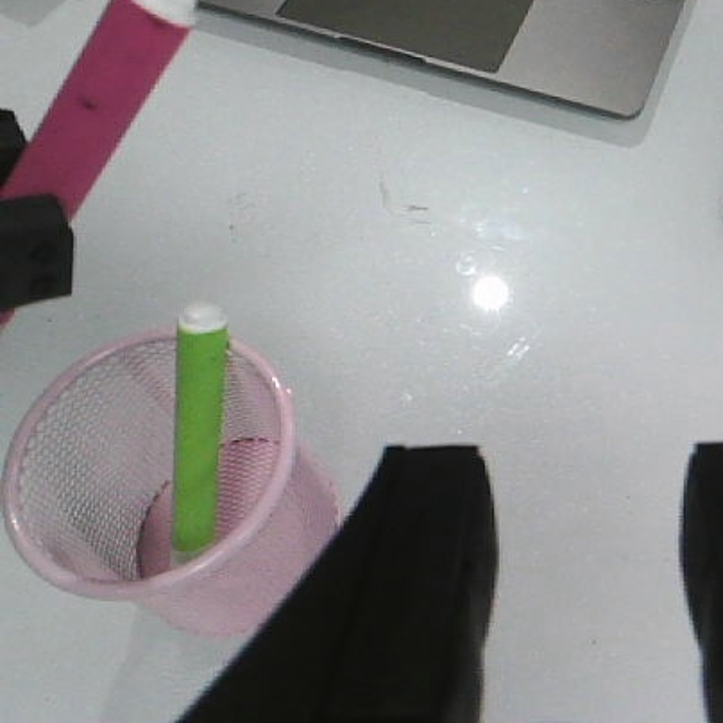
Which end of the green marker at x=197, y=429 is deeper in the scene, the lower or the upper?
the lower end

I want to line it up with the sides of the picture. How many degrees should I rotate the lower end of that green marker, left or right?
turn it 3° right

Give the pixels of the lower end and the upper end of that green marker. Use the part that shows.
x=191, y=561 and x=203, y=303

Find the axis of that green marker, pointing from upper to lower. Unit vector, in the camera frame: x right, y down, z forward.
[-0.09, 0.87, 0.49]

